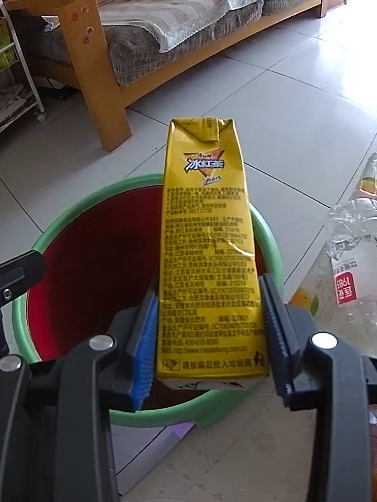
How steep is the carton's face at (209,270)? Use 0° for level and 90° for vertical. 4 degrees
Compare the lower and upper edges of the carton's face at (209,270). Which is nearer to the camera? lower
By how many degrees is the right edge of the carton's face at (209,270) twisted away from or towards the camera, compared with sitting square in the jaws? away by 1 degree
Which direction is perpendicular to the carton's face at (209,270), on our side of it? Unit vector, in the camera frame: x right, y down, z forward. (-0.04, -0.50, -0.87)
